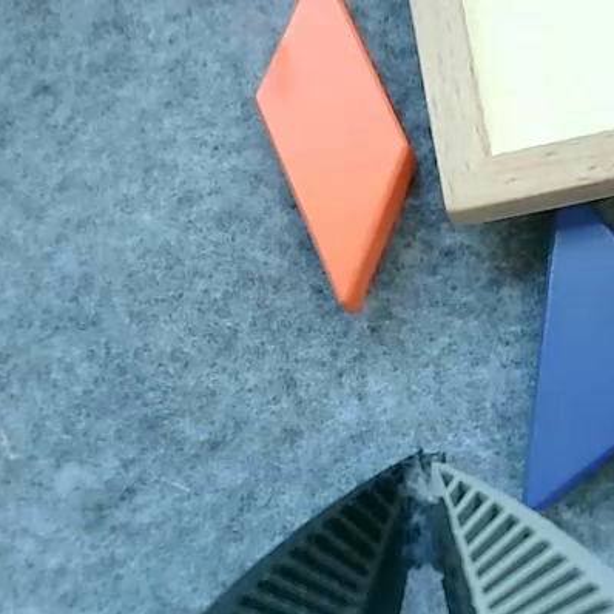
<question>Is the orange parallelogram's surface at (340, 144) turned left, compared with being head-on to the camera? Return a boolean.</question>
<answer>true</answer>
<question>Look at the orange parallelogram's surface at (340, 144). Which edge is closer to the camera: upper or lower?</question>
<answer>the lower edge</answer>
